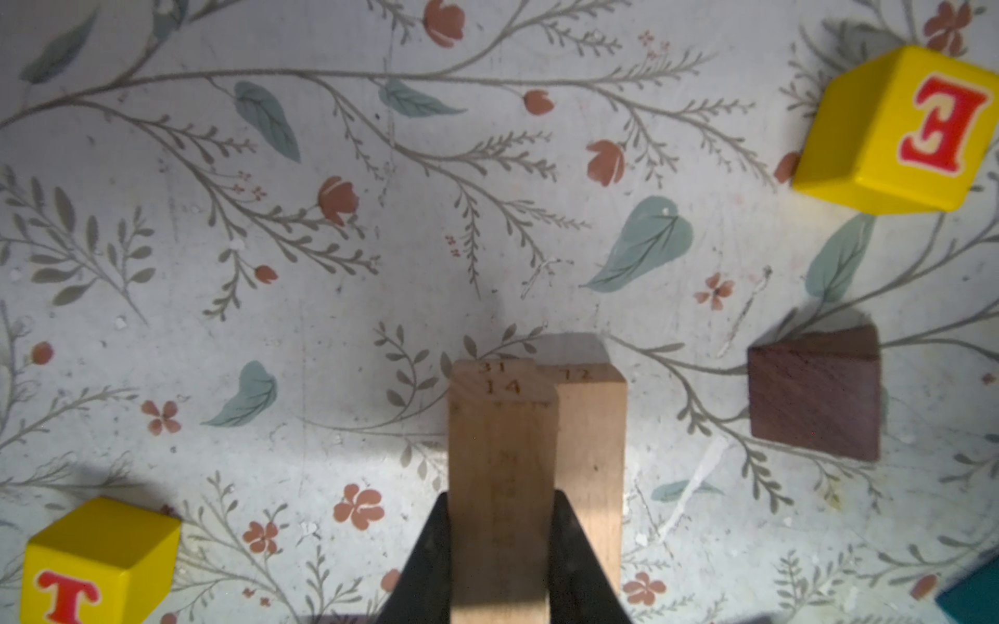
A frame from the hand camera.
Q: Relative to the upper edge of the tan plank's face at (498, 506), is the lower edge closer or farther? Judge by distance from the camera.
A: farther
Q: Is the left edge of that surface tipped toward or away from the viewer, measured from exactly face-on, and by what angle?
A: toward the viewer by 3°
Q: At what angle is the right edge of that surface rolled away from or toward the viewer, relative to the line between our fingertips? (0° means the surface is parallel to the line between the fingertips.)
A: away from the viewer by 2°
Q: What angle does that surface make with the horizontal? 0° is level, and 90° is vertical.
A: 2°
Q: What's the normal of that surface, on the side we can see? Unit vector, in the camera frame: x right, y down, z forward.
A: (0.04, 0.21, -0.98)
